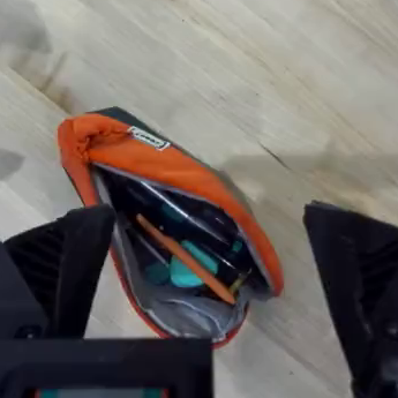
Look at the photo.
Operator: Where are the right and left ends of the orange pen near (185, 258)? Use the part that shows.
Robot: (236, 302) and (136, 216)
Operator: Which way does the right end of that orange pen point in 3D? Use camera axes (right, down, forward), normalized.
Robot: (0.74, 0.66, 0.11)
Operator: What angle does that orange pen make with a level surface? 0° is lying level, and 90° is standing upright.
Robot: 8 degrees
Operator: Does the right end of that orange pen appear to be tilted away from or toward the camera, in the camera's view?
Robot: Away
